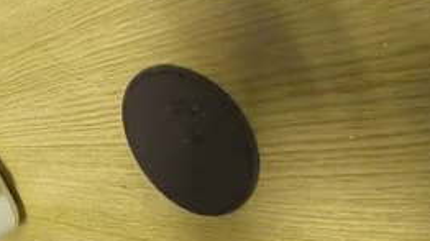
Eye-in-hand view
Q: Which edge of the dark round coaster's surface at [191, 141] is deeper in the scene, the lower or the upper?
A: Lower
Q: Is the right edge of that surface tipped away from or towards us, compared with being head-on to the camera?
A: Towards
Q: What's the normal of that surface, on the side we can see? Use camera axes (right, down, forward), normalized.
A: (-0.52, 0.39, -0.76)
